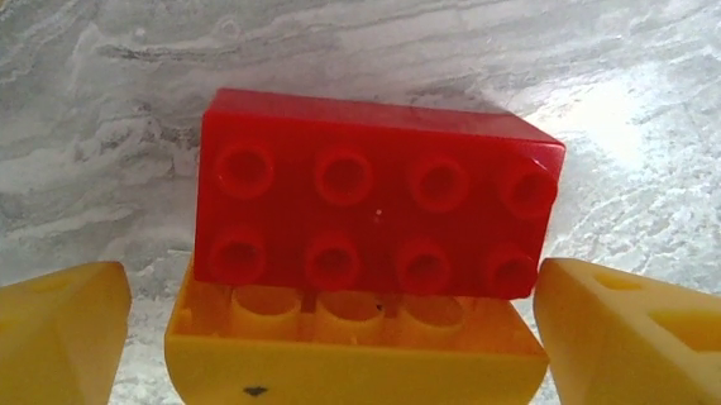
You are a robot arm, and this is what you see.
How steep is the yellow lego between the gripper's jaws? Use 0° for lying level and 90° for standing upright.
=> 2 degrees.
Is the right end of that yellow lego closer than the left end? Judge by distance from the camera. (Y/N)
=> N
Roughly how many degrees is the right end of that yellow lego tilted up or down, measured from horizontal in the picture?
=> Down by 4 degrees.
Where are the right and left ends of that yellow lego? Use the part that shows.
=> (547, 360) and (165, 333)
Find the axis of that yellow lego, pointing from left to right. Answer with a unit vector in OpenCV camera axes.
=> [0.98, 0.08, 0.17]
